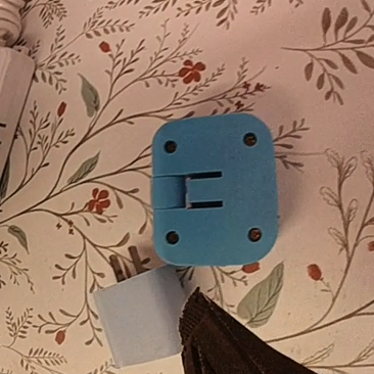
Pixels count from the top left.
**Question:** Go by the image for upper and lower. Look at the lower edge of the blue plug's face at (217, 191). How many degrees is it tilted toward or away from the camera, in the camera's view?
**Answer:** toward by 3 degrees

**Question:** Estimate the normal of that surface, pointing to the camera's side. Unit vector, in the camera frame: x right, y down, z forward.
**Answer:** [-0.17, -0.06, -0.98]

